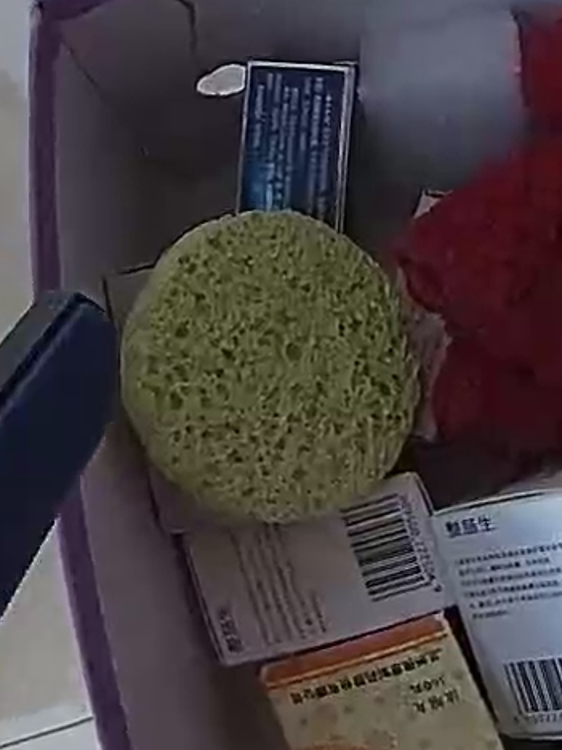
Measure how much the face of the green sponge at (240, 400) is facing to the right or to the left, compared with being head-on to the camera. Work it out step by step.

Normal (right, down, forward): (0.36, 0.02, -0.93)
Result: to the right by 19 deg

